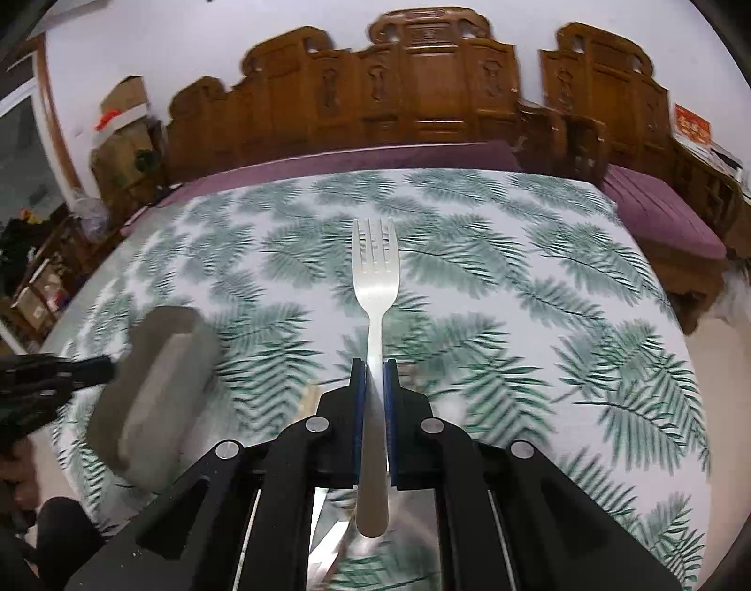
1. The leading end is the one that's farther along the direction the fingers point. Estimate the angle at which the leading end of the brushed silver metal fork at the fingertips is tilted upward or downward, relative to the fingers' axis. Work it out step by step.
Ends: upper column 376, row 219; lower column 373, row 537
Axis, lower to upper (right, down, forward): (0.01, -0.79, 0.61)
Fingers: (-0.01, -0.25, 0.97)
Result: upward by 38°
